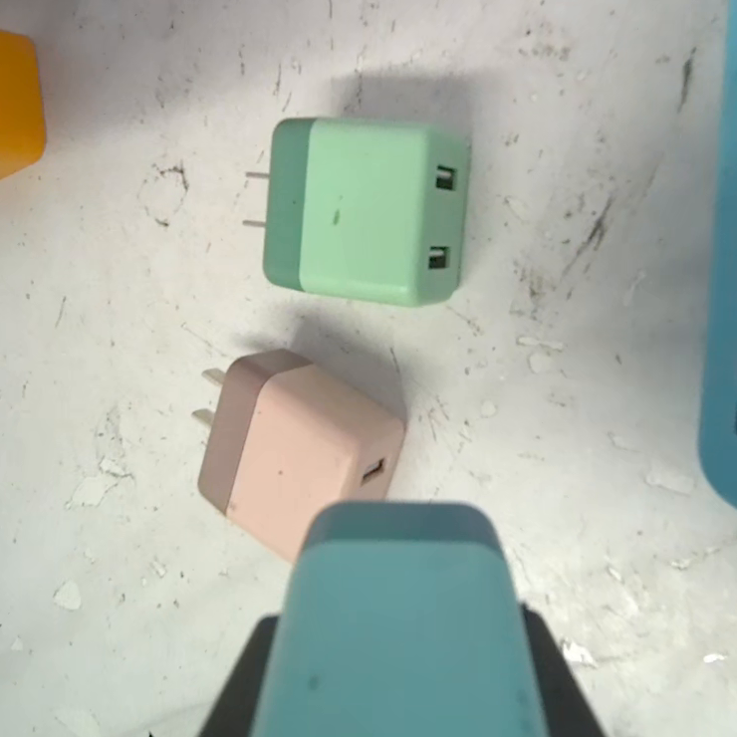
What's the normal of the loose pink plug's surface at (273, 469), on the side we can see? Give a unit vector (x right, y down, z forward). x=-0.52, y=0.14, z=-0.84
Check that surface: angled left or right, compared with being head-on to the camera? Left
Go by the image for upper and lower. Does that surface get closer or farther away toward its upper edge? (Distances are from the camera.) Closer
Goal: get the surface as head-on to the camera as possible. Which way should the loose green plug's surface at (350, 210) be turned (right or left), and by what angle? Turn it 31° right
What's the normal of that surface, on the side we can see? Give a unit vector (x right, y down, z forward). x=-0.49, y=0.15, z=-0.86
